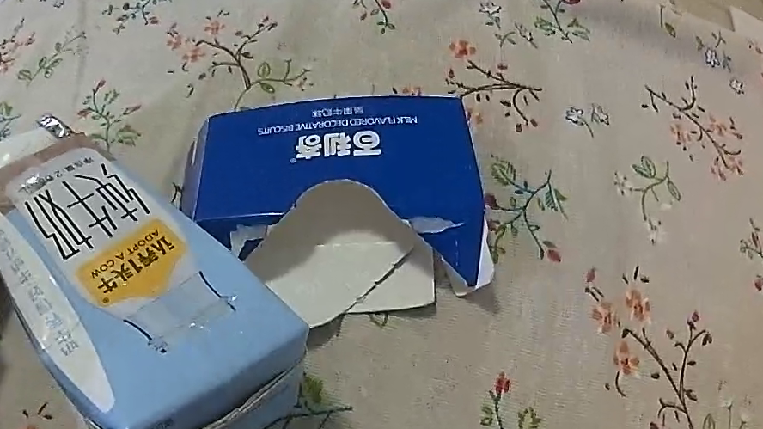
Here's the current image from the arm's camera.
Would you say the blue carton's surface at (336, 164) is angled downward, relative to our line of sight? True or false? False
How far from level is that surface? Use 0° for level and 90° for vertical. 1°
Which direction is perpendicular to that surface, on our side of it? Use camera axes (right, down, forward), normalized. (-0.02, -0.54, -0.84)
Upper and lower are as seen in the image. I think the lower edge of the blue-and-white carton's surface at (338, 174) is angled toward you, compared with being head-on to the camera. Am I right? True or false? True
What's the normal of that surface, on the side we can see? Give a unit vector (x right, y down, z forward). (-0.02, -0.53, -0.85)
